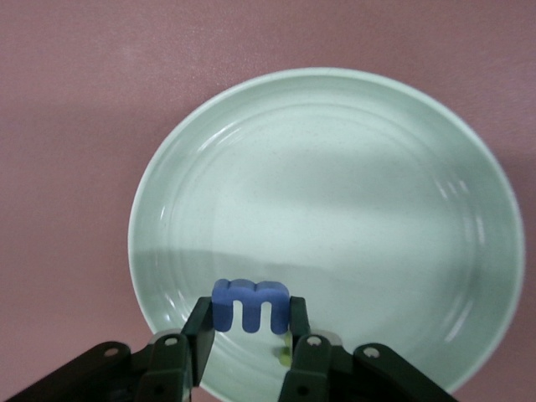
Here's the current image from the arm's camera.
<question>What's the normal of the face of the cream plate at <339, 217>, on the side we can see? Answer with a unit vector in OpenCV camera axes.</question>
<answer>x=-0.14, y=0.24, z=-0.96</answer>
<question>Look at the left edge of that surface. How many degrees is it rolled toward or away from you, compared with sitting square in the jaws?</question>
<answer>Away by 7°.</answer>
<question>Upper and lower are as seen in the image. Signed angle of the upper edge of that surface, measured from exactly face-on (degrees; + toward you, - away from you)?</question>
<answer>17</answer>
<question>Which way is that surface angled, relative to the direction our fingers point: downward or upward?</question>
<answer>Down.</answer>
